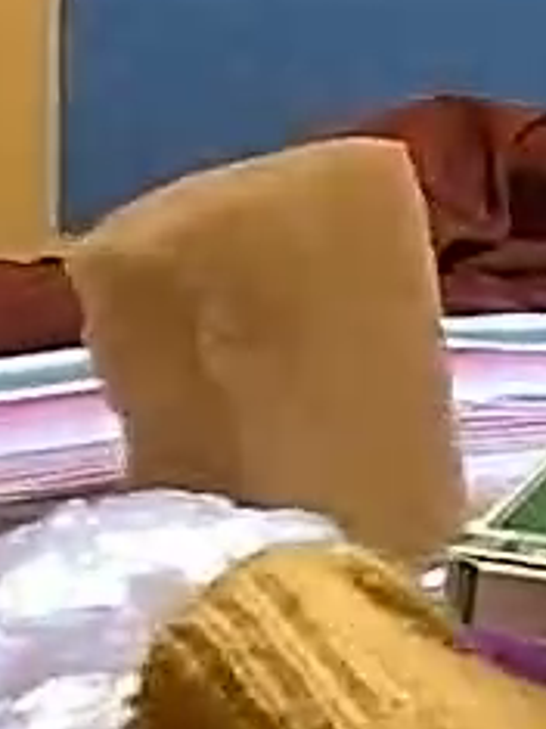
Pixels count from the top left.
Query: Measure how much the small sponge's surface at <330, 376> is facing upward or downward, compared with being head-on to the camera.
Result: 2 degrees down
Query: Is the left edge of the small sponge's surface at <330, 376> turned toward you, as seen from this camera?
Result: yes
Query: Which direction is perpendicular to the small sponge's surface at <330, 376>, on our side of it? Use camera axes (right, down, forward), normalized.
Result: x=0.57, y=0.02, z=-0.82
